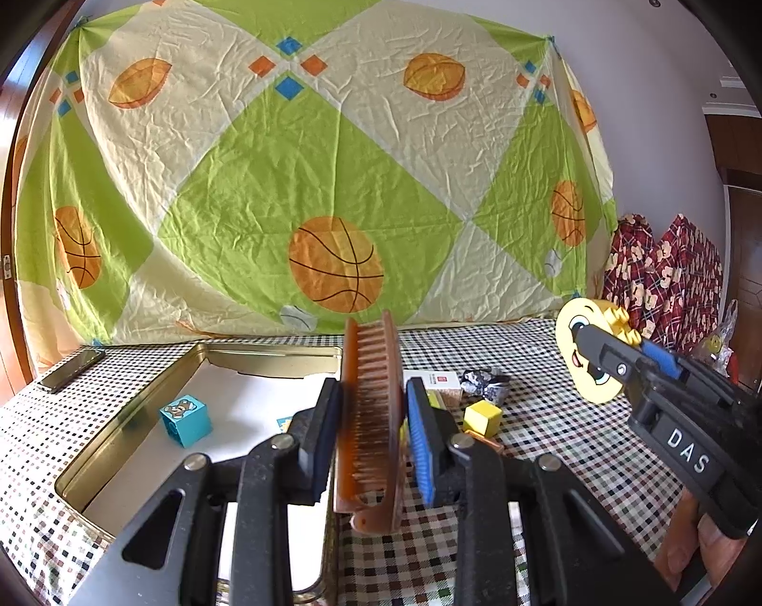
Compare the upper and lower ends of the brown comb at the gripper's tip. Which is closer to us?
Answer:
the lower end
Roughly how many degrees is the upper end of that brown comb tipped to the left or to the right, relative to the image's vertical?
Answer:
to the right by 1 degree
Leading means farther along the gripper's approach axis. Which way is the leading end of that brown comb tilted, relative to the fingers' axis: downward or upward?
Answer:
upward
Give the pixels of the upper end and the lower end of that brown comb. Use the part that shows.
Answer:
column 372, row 310 and column 367, row 534
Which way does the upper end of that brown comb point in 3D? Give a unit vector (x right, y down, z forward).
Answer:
(0.00, -0.80, 0.60)
